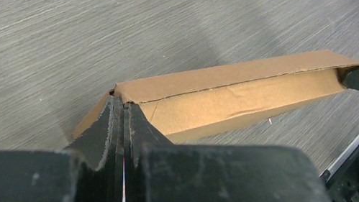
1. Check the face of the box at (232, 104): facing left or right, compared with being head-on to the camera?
right
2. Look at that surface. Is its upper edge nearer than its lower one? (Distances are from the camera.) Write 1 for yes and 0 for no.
0
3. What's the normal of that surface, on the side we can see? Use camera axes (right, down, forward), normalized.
(0.50, -0.17, -0.85)
